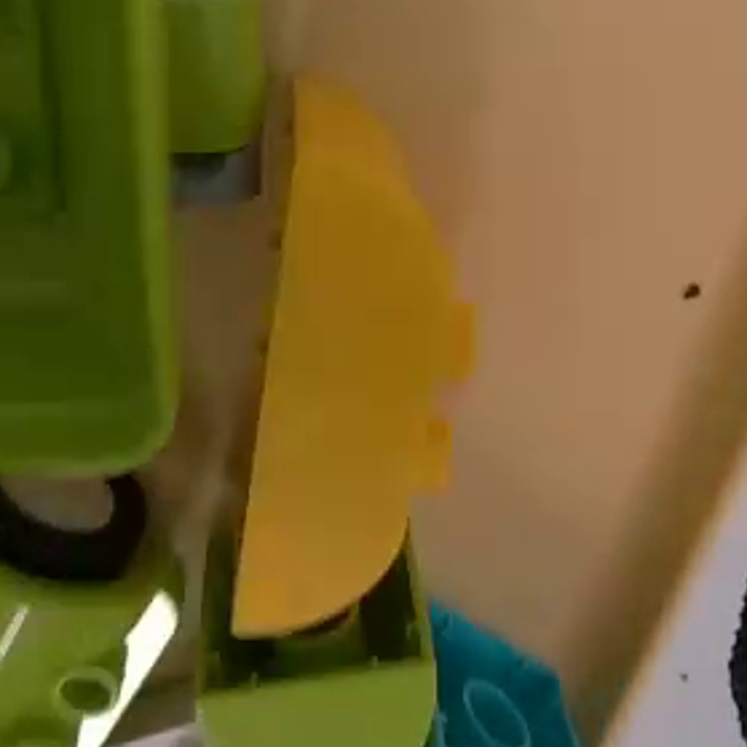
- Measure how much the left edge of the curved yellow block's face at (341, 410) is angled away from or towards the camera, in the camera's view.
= towards by 4 deg
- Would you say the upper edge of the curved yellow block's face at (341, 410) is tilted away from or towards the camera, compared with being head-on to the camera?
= towards
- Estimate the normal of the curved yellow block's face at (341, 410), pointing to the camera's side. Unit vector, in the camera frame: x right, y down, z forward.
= x=0.09, y=0.47, z=-0.88
